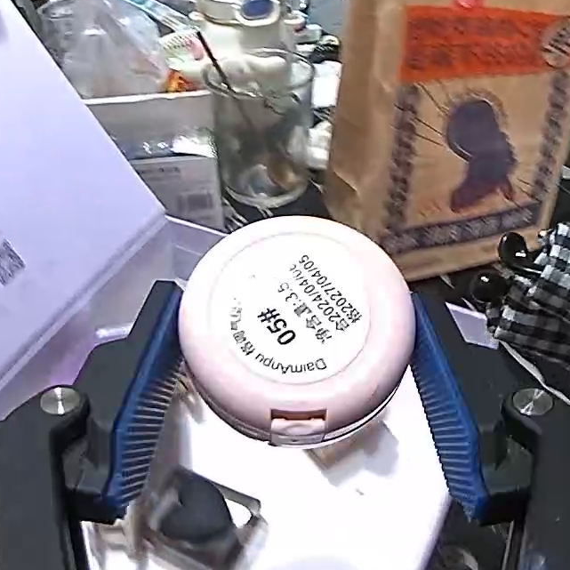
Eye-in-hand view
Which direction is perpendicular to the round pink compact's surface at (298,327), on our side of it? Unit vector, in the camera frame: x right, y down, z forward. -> (0.03, -0.46, -0.89)
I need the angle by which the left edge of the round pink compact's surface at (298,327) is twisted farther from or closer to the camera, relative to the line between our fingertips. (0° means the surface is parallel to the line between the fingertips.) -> 1° closer
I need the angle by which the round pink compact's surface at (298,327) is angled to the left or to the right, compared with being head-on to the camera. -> 3° right
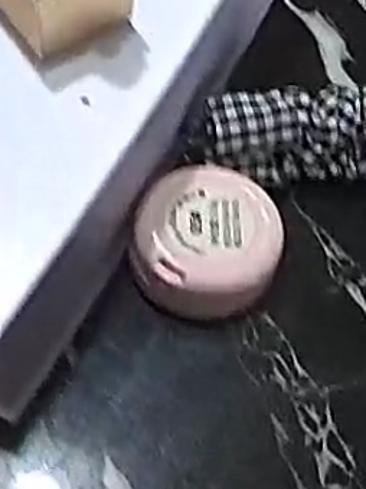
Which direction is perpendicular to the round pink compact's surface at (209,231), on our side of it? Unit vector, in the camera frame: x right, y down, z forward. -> (0.16, -0.49, -0.86)
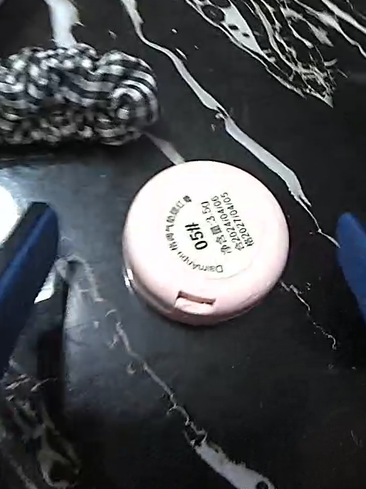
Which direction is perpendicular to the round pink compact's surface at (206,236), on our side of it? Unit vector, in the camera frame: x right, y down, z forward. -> (0.12, -0.31, -0.94)
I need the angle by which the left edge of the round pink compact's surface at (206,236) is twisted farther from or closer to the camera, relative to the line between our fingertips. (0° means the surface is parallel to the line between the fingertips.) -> 7° closer
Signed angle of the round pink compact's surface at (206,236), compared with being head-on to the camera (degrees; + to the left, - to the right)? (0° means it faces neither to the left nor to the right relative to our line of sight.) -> -10
